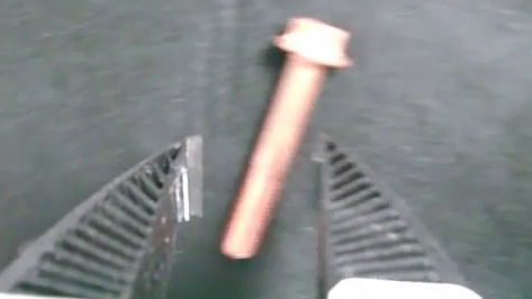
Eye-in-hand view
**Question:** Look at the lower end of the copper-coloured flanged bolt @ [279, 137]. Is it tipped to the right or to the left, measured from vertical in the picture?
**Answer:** Left.

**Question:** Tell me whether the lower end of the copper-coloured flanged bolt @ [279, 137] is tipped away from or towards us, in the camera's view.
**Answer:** Away.

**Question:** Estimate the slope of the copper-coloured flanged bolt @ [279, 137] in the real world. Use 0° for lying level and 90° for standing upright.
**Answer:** 0°.

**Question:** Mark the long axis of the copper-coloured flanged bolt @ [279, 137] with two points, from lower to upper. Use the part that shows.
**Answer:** [236, 260] and [320, 21]

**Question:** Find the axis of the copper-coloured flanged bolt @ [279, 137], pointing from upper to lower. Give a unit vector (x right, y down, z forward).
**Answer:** (-0.32, 0.90, 0.29)

